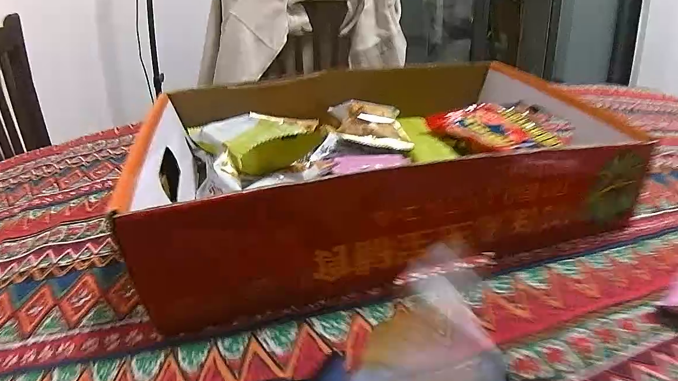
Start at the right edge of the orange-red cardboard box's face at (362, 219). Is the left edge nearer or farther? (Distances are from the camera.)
nearer
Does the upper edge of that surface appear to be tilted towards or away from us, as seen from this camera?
towards
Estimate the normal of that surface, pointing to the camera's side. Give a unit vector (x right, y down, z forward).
[0.26, 0.47, -0.84]
